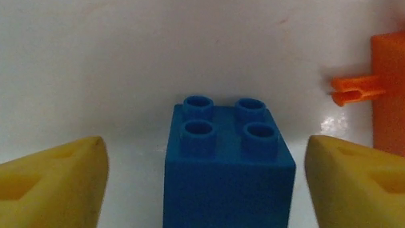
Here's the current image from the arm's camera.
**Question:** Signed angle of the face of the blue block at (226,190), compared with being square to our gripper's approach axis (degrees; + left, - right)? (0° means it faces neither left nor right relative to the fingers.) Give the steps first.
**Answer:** Normal (right, down, forward): x=-0.01, y=0.46, z=-0.89
Fingers: x=0.00, y=-0.64, z=0.77
Result: 0

